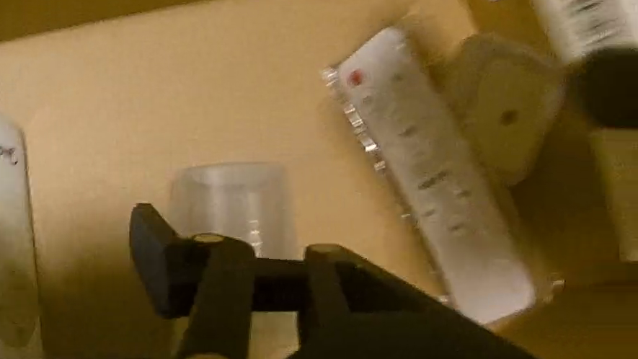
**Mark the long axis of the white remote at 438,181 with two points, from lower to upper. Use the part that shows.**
497,325 and 362,44

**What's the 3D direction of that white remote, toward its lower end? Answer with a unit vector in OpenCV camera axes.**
x=0.47, y=0.88, z=-0.08

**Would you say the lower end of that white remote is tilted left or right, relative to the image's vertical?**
Right.

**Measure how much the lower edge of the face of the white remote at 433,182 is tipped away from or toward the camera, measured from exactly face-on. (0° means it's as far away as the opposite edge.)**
3 deg toward.

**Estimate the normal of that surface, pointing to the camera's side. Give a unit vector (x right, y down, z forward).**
x=-0.05, y=-0.06, z=-1.00

